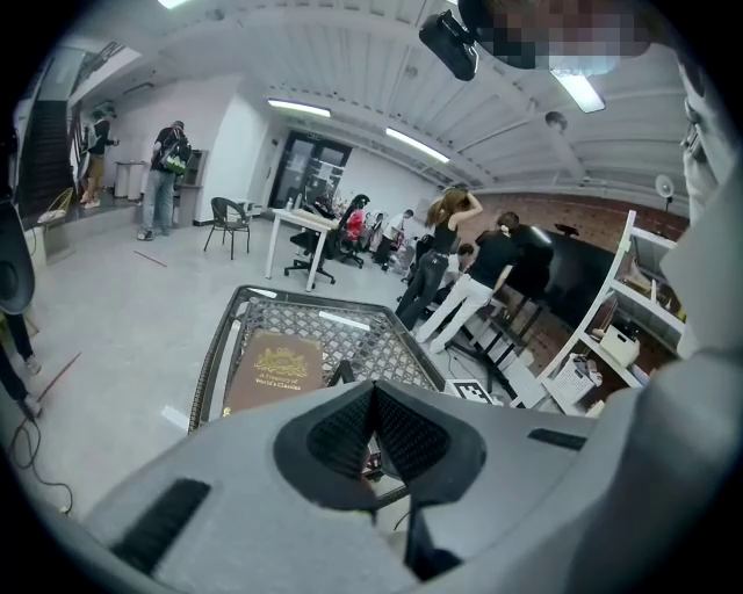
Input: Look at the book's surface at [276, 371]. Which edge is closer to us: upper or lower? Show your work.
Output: Normal (right, down, forward): (0.37, -0.84, -0.41)
Result: Lower
